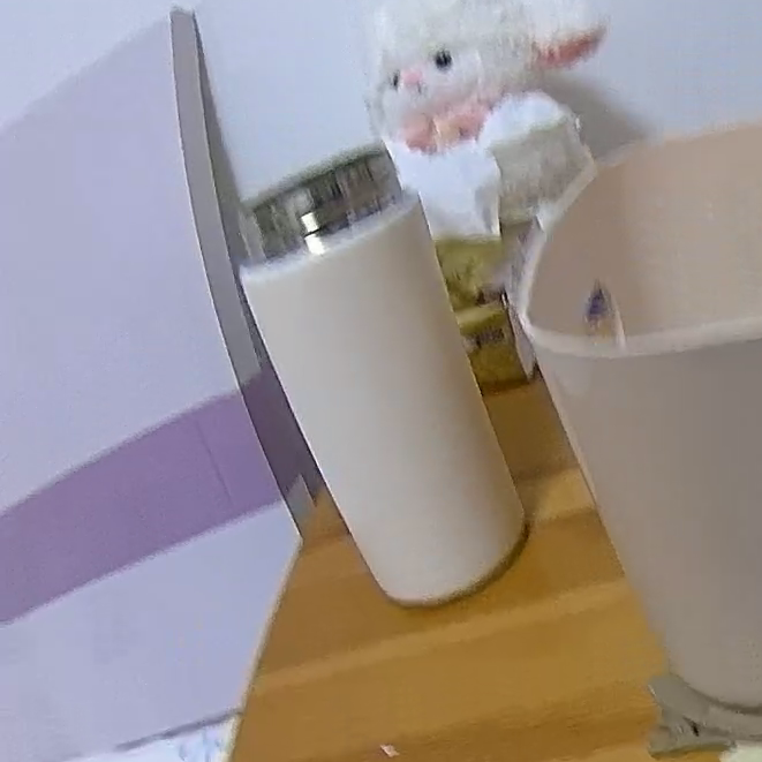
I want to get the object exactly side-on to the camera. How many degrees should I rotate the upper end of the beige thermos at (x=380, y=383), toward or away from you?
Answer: turn it away from me by 22°
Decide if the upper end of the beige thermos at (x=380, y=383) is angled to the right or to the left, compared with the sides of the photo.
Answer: left
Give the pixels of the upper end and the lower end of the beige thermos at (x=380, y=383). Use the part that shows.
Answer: (x=316, y=167) and (x=465, y=593)
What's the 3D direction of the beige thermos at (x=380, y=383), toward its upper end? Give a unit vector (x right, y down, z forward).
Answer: (-0.36, -0.87, -0.35)
